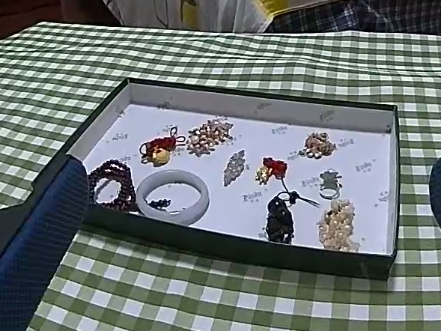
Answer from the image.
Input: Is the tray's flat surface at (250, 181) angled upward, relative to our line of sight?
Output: Yes.
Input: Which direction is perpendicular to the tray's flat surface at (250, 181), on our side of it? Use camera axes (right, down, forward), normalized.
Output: (-0.08, -0.74, -0.67)
